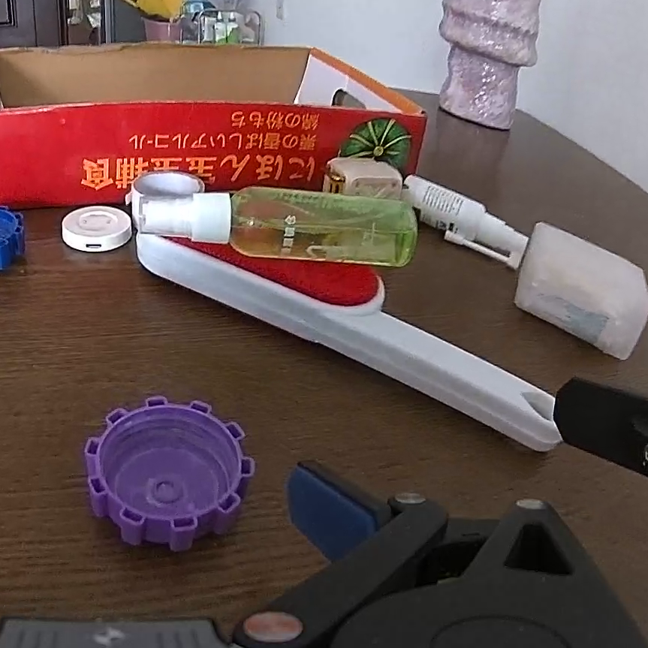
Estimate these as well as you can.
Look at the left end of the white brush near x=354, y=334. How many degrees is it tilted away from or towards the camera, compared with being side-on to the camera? Away by 6°.
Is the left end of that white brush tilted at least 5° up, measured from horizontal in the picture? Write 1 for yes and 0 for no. 1
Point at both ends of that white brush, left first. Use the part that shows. x=132, y=248 and x=566, y=428
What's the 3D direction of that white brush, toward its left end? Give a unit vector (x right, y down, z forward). (-0.92, -0.36, 0.14)
